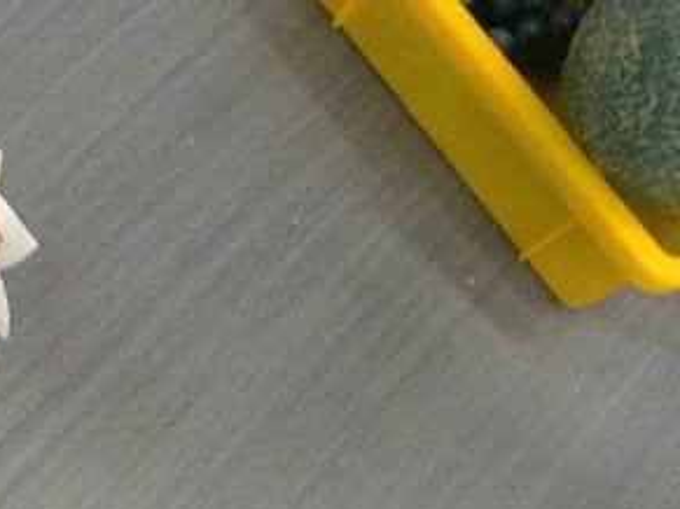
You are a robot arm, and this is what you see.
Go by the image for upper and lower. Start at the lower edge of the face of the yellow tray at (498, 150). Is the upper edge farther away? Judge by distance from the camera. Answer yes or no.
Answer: no
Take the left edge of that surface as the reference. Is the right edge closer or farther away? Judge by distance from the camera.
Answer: closer
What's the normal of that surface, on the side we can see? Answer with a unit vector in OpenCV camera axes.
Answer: x=-0.74, y=0.53, z=-0.41
